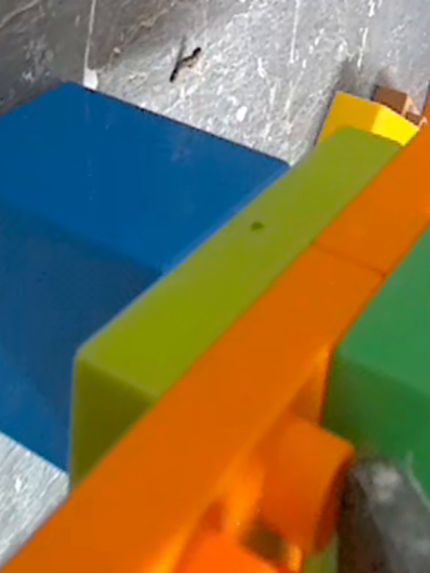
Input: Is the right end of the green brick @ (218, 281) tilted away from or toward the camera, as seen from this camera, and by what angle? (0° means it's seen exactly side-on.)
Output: 45° away
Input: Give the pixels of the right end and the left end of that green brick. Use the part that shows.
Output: (380, 128) and (47, 442)
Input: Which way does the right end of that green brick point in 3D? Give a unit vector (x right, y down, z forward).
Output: [0.56, -0.48, 0.68]
